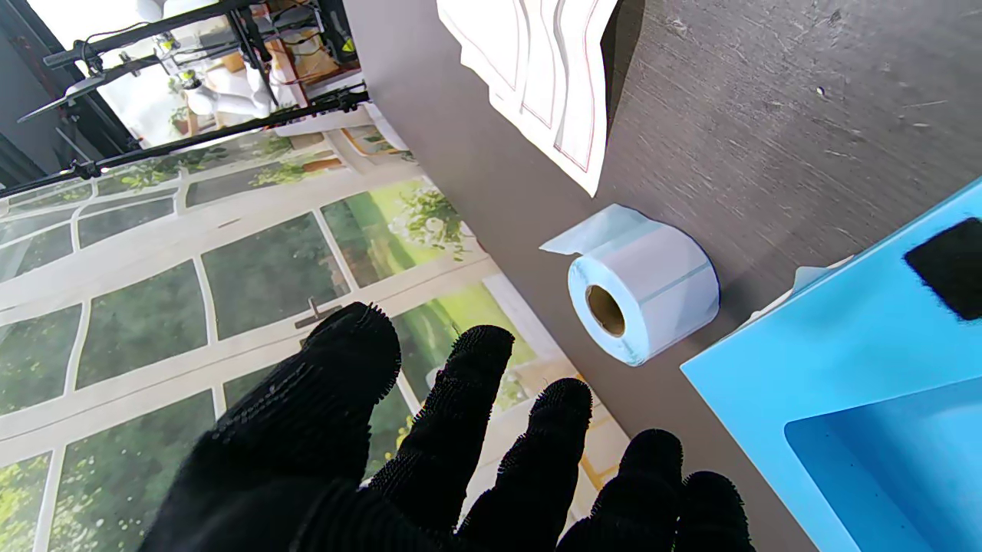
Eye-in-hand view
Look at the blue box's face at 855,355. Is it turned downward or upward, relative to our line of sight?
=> down
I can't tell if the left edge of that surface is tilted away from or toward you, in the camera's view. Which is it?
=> away
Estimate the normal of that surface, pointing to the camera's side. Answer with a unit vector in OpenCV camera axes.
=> x=-0.88, y=0.39, z=-0.26
